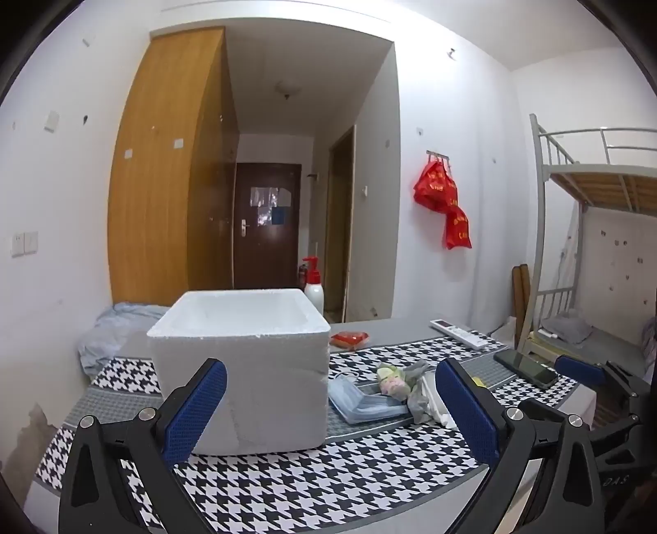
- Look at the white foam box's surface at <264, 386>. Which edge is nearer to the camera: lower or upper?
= the upper edge
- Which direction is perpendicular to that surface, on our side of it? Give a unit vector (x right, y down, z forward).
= [0.29, 0.13, -0.95]
